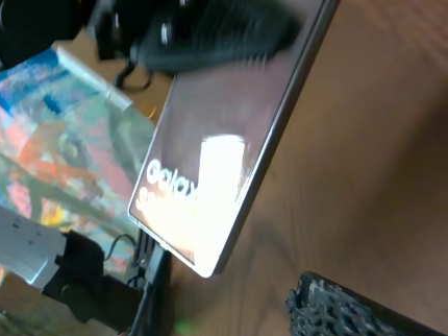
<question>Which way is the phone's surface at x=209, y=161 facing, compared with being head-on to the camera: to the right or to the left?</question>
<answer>To the left</answer>
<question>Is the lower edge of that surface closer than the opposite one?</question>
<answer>Yes</answer>
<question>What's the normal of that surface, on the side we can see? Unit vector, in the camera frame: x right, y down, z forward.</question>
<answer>[-0.64, -0.18, -0.75]</answer>
